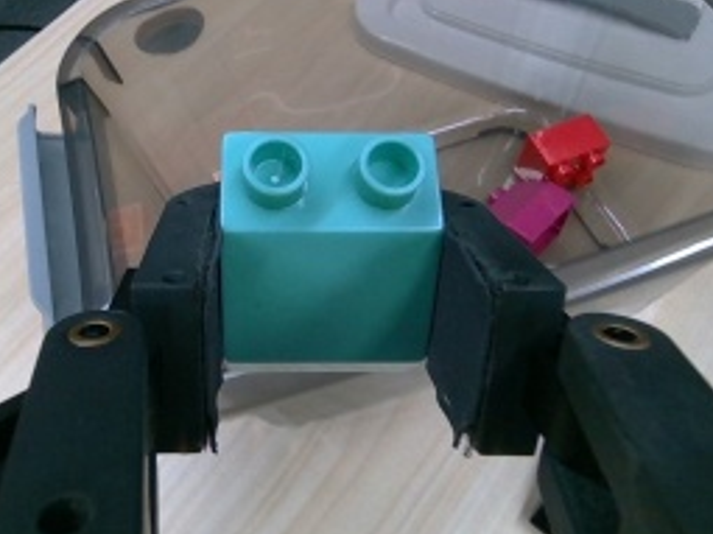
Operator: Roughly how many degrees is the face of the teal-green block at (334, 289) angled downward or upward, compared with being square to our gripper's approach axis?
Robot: down by 1 degree
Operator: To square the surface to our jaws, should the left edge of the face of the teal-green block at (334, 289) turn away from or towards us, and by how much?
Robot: turn it towards us by 2 degrees
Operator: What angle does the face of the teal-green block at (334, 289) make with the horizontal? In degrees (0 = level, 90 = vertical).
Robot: 49 degrees
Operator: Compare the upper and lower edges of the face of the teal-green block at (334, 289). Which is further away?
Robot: lower
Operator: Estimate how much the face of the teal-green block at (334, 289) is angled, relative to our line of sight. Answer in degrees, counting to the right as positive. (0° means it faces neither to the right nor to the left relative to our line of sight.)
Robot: 4
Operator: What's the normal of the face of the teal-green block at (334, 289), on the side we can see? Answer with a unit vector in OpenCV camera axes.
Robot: x=0.10, y=0.40, z=-0.91
